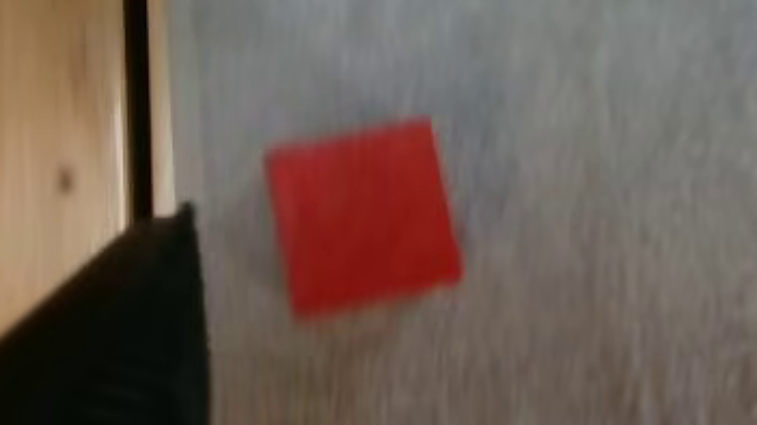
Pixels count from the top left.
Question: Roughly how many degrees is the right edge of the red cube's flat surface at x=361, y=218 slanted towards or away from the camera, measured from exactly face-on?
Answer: away from the camera by 2°

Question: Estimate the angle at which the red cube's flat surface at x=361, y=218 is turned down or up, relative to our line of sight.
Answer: up by 3°

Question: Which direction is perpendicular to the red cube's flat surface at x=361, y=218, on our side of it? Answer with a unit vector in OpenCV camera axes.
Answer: [0.04, -0.06, -1.00]

